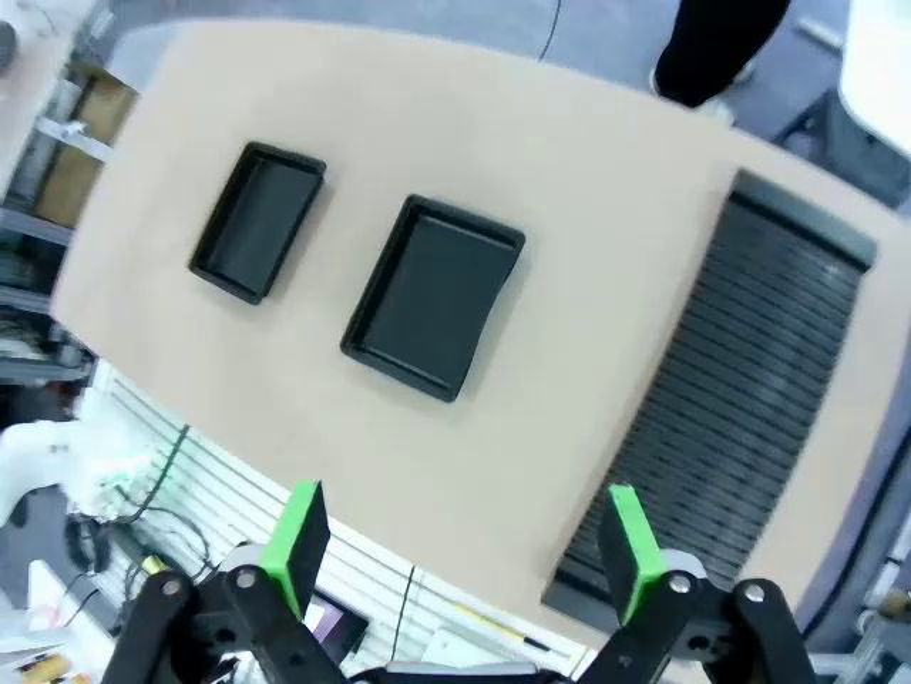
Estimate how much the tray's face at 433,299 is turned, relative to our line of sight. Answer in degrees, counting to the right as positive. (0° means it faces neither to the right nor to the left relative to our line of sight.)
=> -16
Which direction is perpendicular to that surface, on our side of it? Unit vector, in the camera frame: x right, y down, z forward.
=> [-0.23, -0.09, -0.97]
